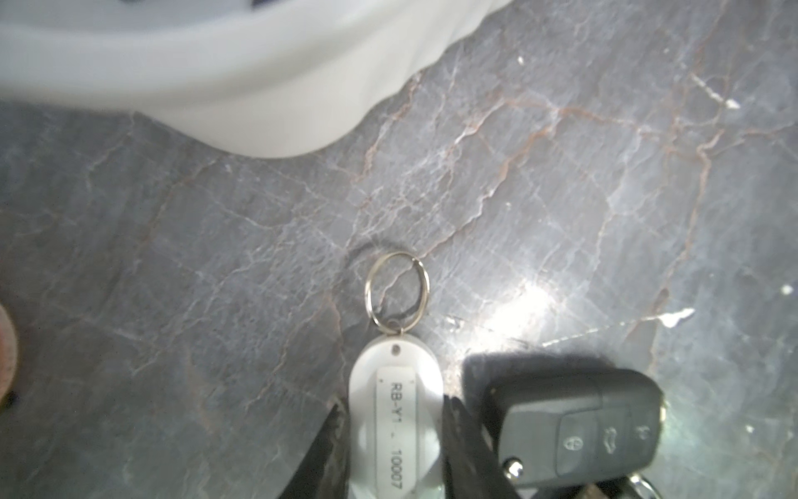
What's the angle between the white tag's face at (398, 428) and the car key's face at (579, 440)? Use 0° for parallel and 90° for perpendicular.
9°
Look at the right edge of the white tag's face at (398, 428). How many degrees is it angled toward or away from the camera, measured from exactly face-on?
3° away from the camera
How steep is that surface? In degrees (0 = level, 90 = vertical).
6°
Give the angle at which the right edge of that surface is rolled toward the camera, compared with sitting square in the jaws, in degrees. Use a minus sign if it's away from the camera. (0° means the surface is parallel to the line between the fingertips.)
-2
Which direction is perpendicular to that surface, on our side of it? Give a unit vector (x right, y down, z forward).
[0.05, -0.05, -1.00]
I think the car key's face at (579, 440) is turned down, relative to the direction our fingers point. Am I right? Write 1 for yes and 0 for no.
0
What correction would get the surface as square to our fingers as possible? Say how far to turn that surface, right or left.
Turn it 10° left
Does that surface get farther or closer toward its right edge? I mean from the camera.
Farther
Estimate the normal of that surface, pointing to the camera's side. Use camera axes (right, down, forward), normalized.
[0.17, 0.04, -0.98]
